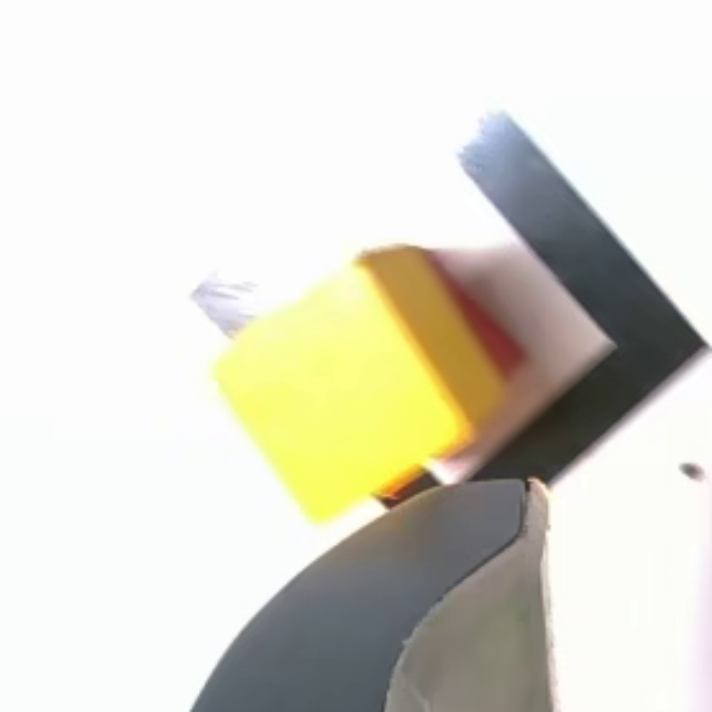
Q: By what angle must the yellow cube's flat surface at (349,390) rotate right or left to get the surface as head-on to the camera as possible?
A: Turn it right by 20°.
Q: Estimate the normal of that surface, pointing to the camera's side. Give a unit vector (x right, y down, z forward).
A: [-0.33, 0.13, -0.94]
